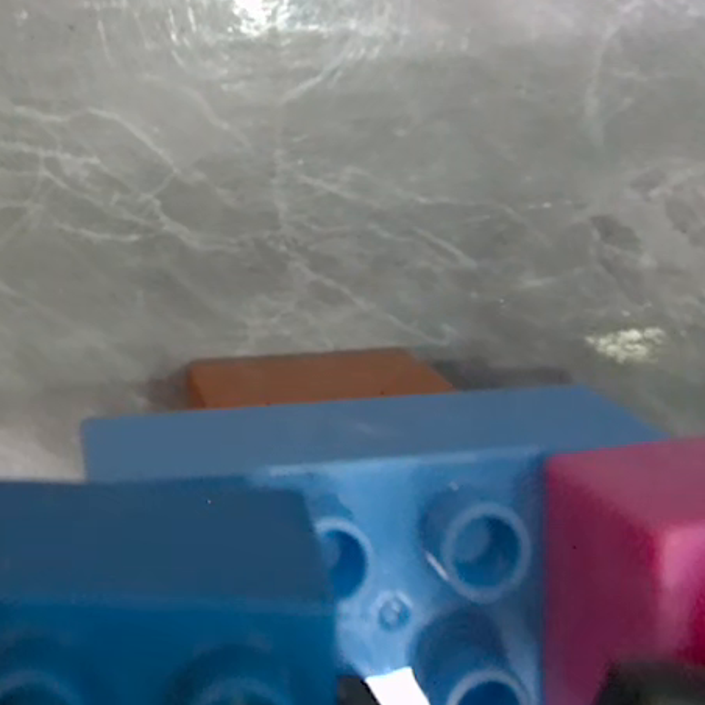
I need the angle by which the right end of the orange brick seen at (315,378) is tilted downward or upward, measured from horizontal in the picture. upward by 4°
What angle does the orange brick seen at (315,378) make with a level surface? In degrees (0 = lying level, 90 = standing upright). 1°
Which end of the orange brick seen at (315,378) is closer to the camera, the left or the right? the left end
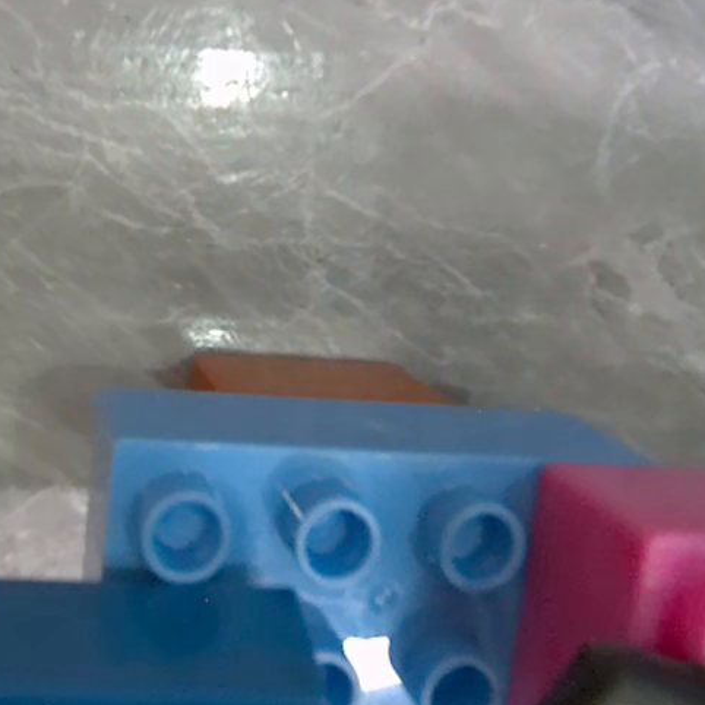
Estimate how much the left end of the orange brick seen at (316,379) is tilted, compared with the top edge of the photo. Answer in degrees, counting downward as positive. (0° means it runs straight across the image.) -4
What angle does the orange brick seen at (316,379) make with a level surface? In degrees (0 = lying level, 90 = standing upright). 1°
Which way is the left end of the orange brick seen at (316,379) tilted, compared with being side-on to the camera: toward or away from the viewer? toward the viewer
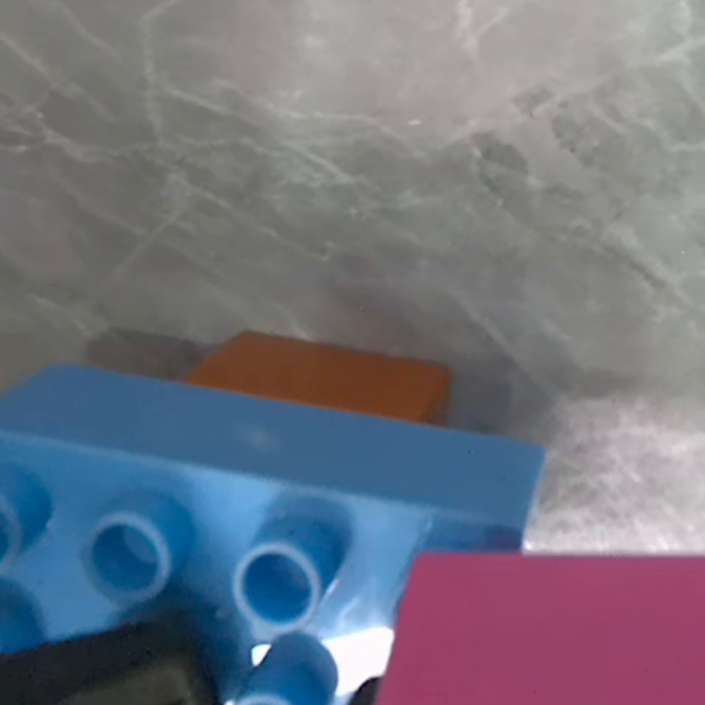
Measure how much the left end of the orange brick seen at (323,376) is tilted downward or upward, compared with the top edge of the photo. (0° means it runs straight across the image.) upward by 10°
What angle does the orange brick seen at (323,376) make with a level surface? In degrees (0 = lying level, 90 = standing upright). 2°
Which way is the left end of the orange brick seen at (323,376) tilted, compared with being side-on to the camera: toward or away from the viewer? away from the viewer
